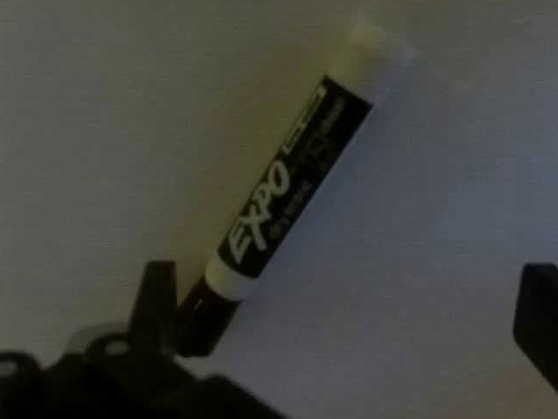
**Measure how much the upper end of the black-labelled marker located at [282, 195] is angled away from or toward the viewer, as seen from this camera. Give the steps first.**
Ends: upper [390, 35]; lower [177, 351]
Axis, lower to upper (right, down, forward): (0.53, -0.78, -0.33)
Result: 19° toward the viewer

